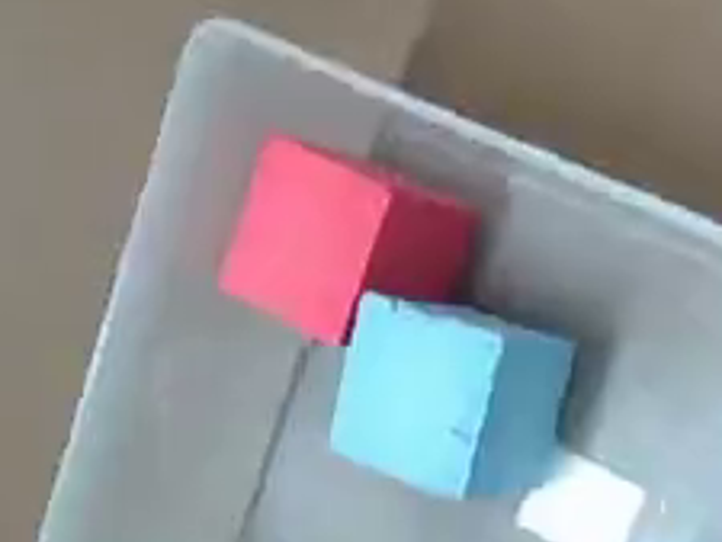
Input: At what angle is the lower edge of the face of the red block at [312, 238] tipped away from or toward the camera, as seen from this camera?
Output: toward by 6 deg
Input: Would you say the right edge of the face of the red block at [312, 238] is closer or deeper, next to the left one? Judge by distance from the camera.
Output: closer
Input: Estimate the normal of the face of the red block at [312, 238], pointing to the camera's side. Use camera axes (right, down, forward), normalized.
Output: [-0.59, -0.07, -0.80]
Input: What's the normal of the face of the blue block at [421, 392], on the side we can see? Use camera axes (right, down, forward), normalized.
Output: [-0.57, -0.10, -0.82]
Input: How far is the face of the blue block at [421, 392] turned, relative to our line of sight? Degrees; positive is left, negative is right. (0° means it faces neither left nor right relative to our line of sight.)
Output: 32
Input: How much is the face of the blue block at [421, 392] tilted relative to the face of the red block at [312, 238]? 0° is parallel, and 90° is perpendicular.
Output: 2 deg
